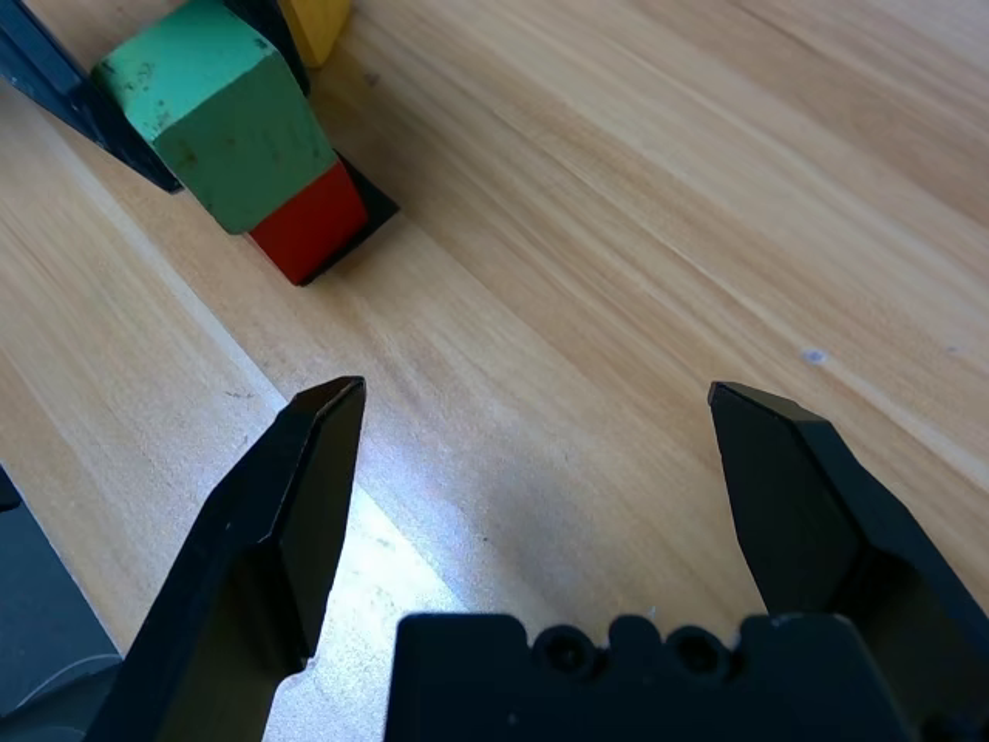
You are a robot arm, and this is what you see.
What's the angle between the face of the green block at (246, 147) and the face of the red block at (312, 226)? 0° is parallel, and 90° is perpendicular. 4°.
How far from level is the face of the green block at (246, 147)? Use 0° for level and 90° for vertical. 87°.
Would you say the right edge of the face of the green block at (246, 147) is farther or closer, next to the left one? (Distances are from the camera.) Farther.
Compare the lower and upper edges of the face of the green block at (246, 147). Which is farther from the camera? Lower.
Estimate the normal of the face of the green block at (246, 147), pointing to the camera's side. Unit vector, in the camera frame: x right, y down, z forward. (0.66, 0.66, -0.36)
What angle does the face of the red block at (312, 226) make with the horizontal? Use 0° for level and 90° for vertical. 89°.
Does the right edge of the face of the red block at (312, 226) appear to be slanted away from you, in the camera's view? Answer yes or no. Yes.
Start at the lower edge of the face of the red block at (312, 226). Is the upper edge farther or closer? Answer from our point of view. Closer.
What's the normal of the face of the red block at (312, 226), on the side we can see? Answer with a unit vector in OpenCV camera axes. (0.71, 0.63, -0.33)
